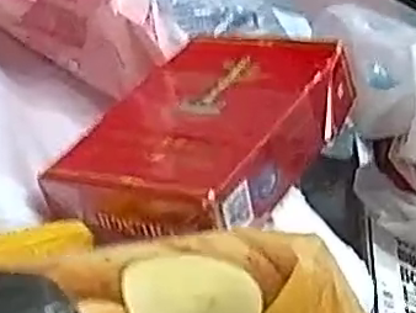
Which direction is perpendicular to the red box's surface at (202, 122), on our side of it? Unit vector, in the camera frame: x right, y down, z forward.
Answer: x=-0.18, y=-0.81, z=-0.56
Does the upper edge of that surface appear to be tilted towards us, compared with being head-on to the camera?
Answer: no
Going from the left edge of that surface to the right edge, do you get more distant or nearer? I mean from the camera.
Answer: nearer
